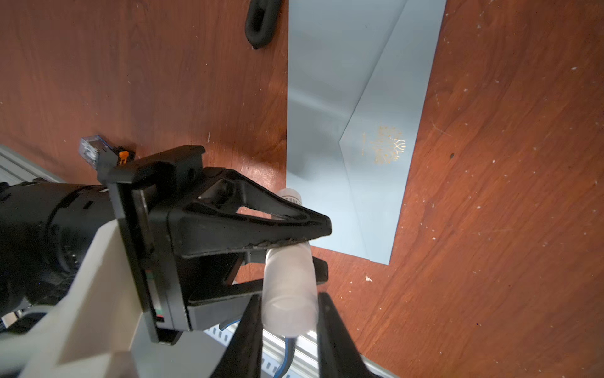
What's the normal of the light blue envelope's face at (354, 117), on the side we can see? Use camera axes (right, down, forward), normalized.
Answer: (-0.29, 0.34, -0.90)
